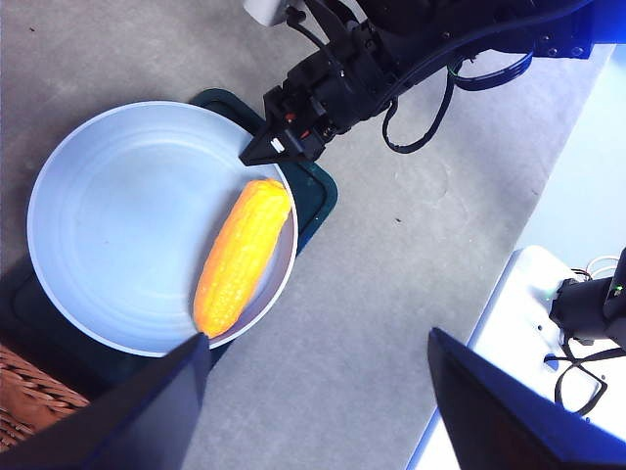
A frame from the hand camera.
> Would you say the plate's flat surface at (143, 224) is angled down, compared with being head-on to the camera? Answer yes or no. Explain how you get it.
Normal (right, down, forward): [0.31, -0.25, -0.92]
Result: no
